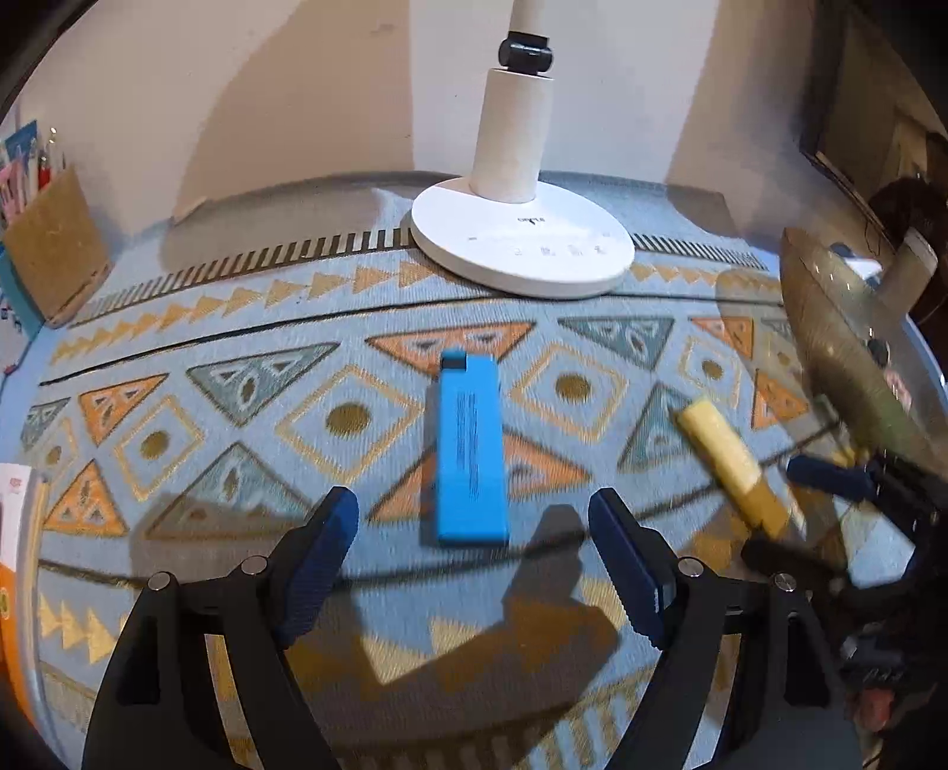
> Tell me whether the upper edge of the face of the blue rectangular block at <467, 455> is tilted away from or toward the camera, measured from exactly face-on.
away
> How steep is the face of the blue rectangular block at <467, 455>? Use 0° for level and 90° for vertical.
0°
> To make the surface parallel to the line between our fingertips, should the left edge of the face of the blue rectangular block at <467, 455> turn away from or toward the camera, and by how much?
turn it 4° away from the camera
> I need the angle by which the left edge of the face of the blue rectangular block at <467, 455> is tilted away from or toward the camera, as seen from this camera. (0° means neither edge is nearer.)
5° toward
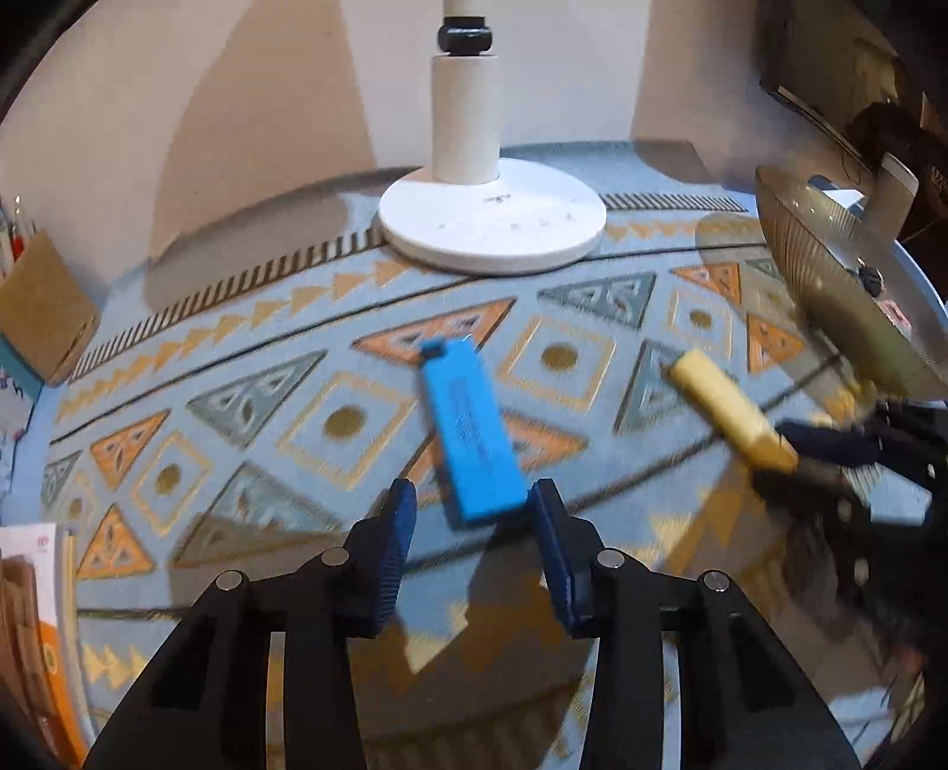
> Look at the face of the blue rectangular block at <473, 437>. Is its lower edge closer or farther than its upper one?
closer
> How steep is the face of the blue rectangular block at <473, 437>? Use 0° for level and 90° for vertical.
2°
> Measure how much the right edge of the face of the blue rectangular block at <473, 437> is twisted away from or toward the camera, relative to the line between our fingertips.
3° toward
